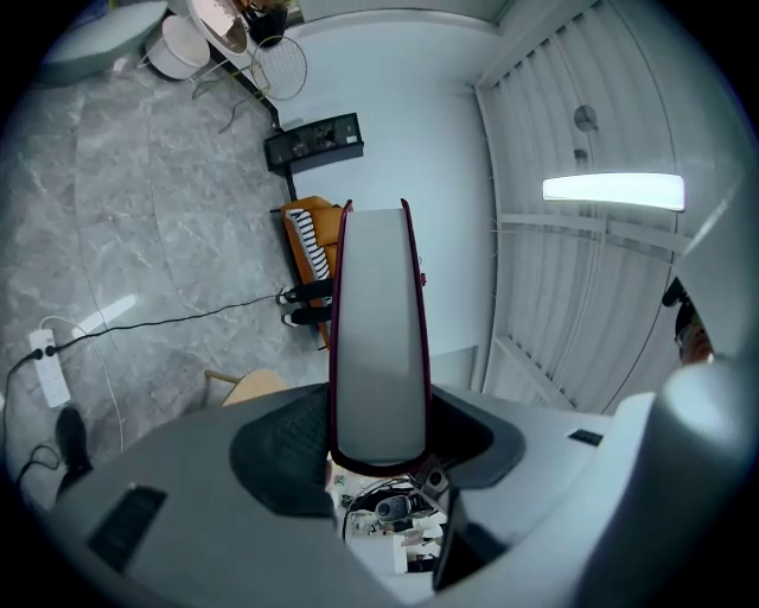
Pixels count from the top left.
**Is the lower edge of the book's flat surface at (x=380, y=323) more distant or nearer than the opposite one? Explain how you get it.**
Normal (right, down, forward): (-0.04, -0.31, -0.95)
Result: nearer

